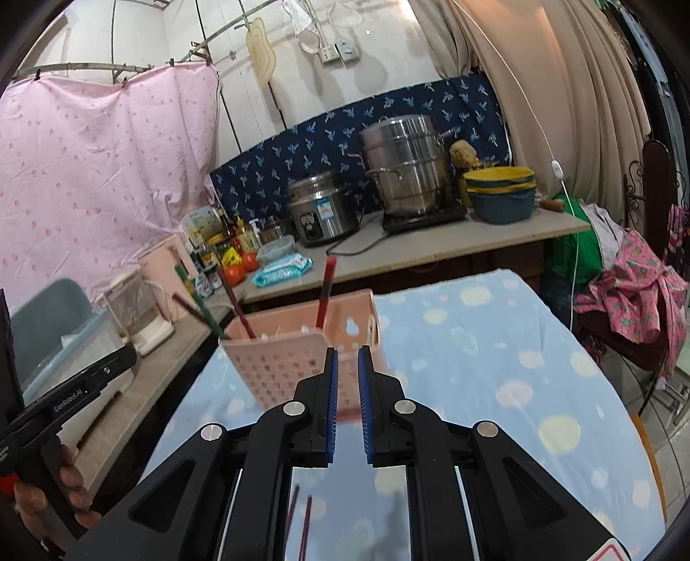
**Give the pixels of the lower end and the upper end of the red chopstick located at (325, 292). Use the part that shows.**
(318, 328) and (332, 256)

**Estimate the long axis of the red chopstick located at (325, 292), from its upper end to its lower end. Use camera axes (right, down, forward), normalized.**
x=-0.19, y=0.82, z=0.53

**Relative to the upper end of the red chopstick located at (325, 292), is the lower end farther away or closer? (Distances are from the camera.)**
Farther away.

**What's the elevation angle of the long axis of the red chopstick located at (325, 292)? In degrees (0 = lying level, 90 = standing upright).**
61 deg.

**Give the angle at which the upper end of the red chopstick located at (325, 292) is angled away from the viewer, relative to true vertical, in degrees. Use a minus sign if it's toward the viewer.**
-16

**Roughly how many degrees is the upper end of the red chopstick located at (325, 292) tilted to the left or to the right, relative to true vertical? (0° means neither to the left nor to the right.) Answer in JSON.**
{"direction": "right", "degrees": 25}

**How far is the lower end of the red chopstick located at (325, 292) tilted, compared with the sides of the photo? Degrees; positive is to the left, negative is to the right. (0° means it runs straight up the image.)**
11

